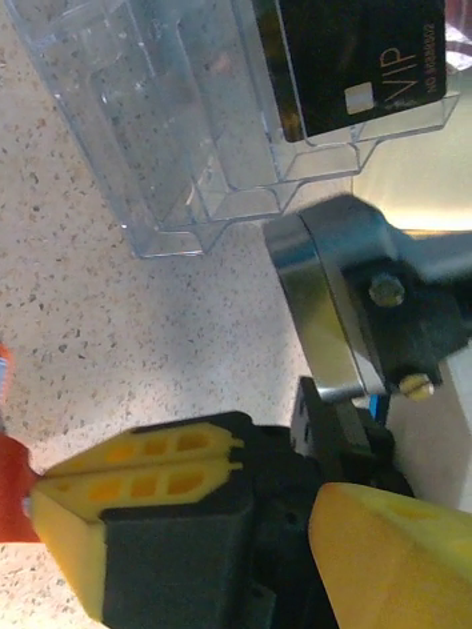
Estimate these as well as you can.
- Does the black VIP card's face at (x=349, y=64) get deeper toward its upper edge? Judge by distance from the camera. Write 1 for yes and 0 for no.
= 0
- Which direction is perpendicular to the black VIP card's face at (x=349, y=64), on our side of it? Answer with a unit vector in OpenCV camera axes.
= x=0.06, y=0.70, z=-0.72
